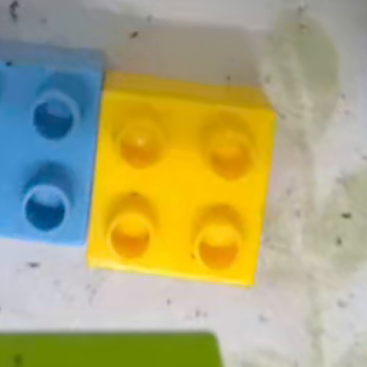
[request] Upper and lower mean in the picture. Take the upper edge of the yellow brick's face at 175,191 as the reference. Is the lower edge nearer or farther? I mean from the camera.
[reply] Farther.
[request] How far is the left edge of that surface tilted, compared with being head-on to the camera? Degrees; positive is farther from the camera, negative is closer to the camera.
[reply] -4
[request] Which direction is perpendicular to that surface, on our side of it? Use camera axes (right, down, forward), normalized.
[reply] x=0.07, y=0.31, z=-0.95
